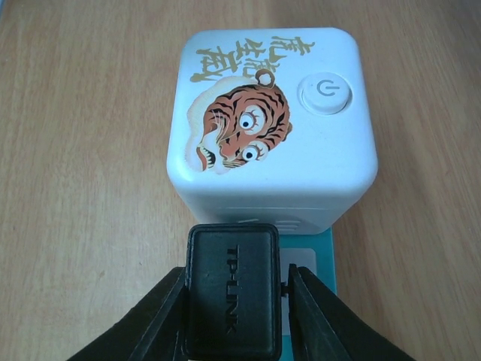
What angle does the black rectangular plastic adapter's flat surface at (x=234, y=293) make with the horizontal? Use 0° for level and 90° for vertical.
4 deg

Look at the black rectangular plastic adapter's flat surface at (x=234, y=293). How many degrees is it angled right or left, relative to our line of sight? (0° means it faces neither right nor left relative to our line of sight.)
Left by 4 deg

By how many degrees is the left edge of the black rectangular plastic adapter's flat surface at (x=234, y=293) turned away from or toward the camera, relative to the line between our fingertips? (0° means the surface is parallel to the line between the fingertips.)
Away from the camera by 3 deg

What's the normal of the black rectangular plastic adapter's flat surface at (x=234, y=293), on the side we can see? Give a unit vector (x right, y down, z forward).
[-0.05, -0.31, -0.95]

